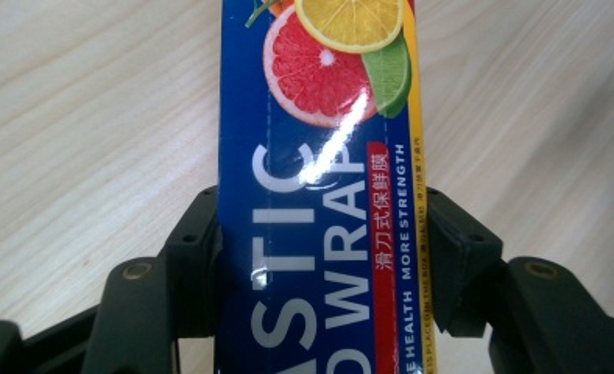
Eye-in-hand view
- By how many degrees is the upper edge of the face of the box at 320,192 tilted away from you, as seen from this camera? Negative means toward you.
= 7
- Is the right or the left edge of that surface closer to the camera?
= left
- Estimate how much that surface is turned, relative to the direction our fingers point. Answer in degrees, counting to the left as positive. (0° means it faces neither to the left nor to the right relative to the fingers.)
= -3
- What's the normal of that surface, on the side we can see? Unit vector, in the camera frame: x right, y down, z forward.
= [0.12, -0.14, -0.98]
